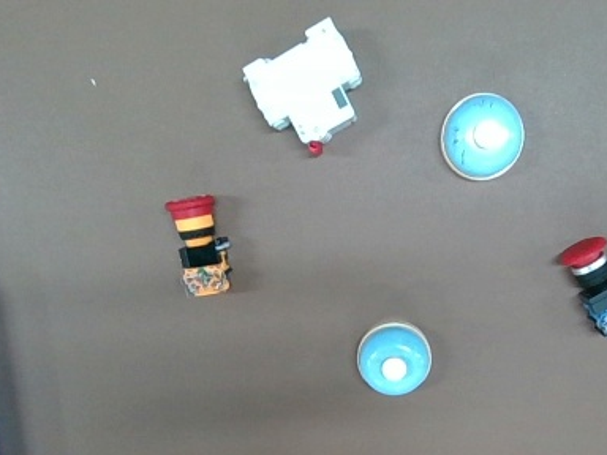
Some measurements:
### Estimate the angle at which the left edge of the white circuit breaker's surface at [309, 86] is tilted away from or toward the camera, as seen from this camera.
7 degrees away.

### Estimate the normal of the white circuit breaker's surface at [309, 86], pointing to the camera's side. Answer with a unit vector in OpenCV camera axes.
[-0.14, 0.04, -0.99]

